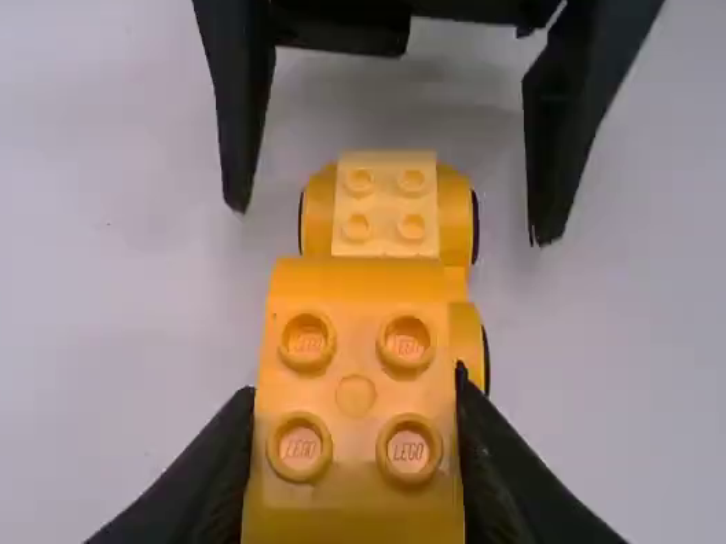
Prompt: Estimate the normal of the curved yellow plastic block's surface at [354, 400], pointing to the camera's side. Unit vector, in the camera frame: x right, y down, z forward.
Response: [-0.02, -0.37, -0.93]

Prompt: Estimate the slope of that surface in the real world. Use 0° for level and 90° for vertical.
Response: 4°.

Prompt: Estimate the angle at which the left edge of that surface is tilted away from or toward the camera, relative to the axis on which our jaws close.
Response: Away from the camera by 2°.

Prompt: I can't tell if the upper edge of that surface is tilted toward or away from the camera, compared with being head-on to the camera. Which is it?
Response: Away from the camera.

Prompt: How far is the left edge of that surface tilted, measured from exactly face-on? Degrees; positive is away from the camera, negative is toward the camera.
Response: 2

